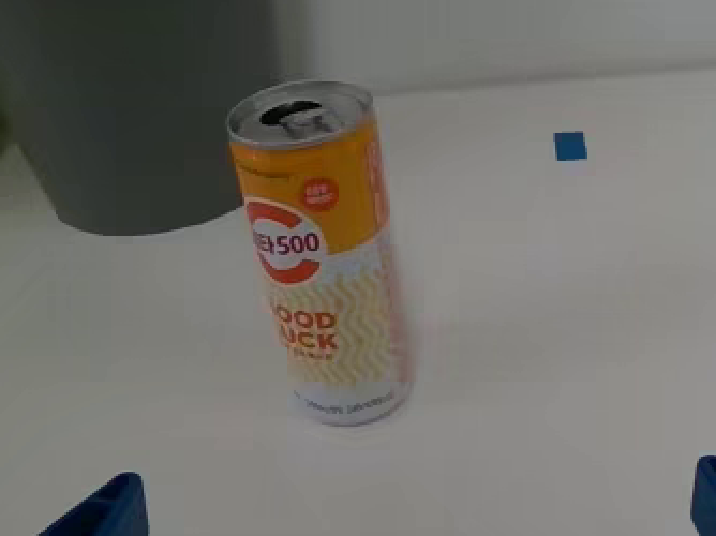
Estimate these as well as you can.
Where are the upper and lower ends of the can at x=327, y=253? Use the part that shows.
x=297, y=81 and x=356, y=425
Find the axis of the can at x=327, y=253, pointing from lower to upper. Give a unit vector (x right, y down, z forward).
x=-0.13, y=-0.84, z=-0.53
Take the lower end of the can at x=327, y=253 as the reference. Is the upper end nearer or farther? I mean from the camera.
nearer
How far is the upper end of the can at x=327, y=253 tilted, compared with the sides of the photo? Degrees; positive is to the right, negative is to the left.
-10
